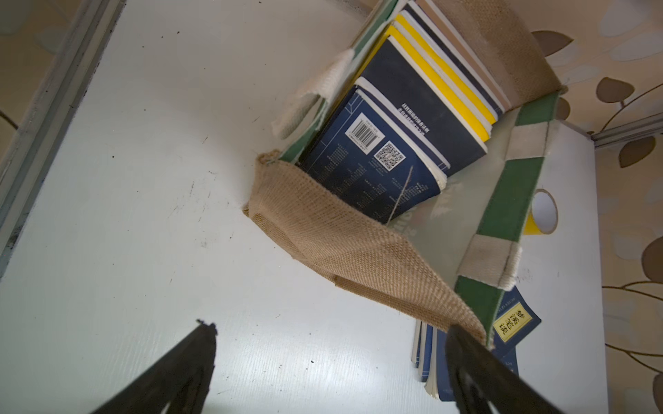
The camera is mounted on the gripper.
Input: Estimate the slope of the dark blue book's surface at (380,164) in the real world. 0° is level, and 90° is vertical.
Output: 55°.
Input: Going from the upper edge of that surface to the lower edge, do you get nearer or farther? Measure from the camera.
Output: Farther.
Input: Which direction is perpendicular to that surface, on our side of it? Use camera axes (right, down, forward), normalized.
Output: (-0.21, 0.59, -0.78)
